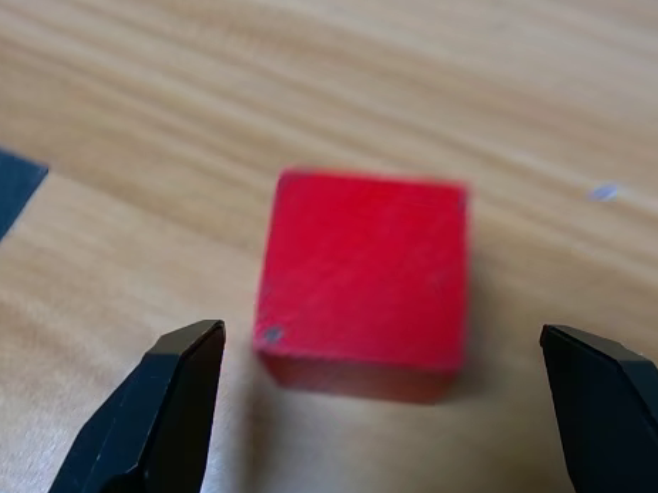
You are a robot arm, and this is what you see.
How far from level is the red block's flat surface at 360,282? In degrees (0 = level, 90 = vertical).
1°

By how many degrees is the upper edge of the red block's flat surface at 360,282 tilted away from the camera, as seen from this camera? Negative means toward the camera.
24

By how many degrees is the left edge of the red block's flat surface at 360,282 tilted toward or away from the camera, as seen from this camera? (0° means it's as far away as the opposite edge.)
away from the camera by 1°

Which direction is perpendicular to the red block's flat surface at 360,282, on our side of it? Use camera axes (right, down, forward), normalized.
[-0.06, -0.46, -0.89]

